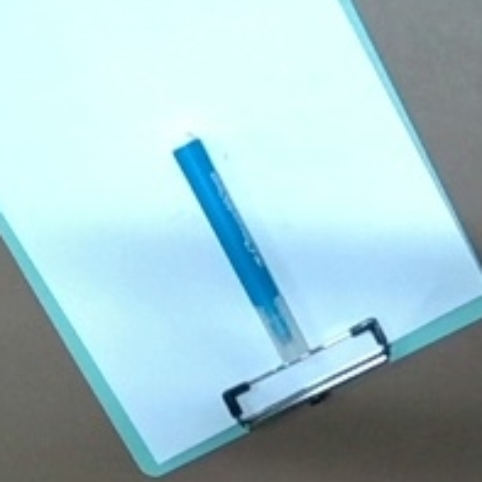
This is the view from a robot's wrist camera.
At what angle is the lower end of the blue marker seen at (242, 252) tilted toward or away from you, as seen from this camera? away by 9°
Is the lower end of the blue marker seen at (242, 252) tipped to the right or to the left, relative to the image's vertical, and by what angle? right by 28°
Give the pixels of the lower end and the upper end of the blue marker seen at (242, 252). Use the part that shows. (298, 358) and (184, 143)
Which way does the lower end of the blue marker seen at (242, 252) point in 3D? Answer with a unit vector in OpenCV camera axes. [0.46, 0.88, 0.14]
